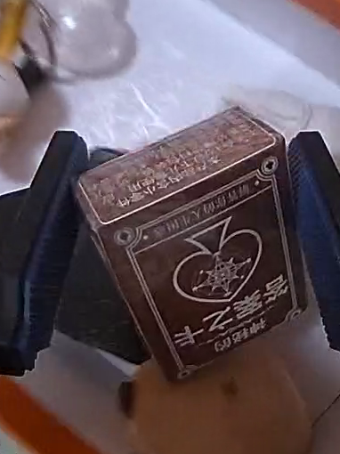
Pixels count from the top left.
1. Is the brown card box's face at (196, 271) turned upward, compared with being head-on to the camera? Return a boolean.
False
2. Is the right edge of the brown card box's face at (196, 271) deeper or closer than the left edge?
Deeper
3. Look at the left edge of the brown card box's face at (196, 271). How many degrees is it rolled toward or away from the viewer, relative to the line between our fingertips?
22 degrees toward
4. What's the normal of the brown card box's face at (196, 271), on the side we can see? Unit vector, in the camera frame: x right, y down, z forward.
x=0.36, y=0.51, z=-0.78
